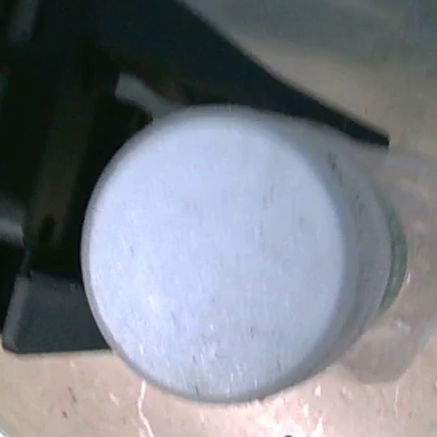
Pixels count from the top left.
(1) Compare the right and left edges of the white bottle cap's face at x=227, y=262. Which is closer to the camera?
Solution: right
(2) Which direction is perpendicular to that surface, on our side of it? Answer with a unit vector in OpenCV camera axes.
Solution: x=-0.34, y=0.01, z=-0.94
